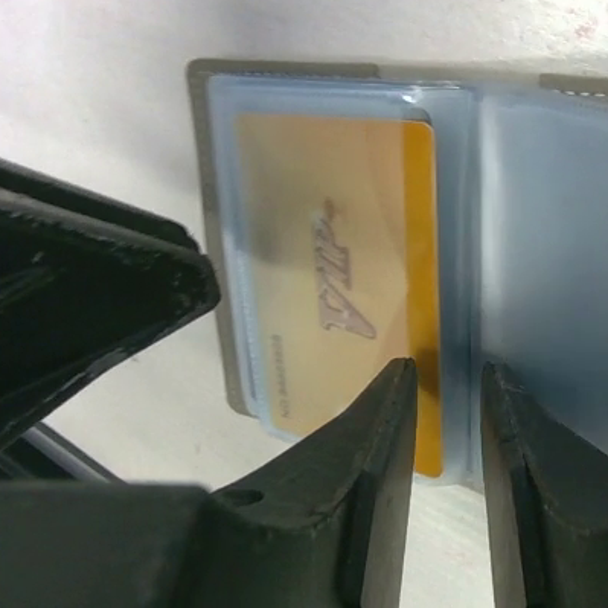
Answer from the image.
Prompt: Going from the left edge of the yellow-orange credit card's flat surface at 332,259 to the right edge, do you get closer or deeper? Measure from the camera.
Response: closer

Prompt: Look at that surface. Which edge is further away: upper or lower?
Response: lower

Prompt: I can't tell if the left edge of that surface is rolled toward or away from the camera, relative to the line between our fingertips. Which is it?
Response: away

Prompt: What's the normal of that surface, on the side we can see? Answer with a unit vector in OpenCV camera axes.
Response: (-0.64, 0.33, -0.69)

